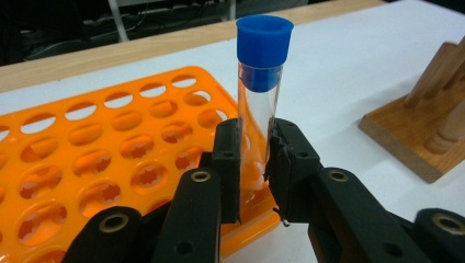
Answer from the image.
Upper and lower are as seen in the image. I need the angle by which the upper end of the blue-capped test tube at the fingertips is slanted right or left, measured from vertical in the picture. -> 4 degrees right
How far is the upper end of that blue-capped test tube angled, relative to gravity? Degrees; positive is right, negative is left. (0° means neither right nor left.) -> -3
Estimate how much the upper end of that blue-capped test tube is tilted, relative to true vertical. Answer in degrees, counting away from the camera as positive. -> 1
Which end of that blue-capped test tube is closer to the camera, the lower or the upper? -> the upper end
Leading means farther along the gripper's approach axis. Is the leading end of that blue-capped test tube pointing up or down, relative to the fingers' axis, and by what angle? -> 63 degrees down
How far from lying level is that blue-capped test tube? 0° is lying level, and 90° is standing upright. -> 87 degrees
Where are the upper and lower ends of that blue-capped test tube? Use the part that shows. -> x=264, y=15 and x=251, y=190
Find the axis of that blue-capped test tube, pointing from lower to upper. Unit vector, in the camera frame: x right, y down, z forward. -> x=-0.02, y=-0.71, z=-0.71
